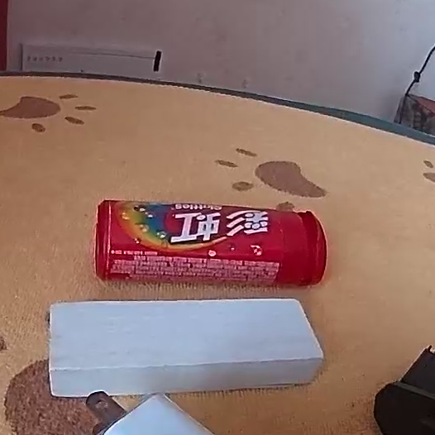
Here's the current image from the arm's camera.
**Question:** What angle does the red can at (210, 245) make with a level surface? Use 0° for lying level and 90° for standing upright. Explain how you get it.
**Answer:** Ends: left (95, 239); right (326, 253)
Axis, right to left (right, down, forward): (-0.96, -0.07, -0.26)
Up: (0.19, -0.83, -0.53)
Result: 1°.

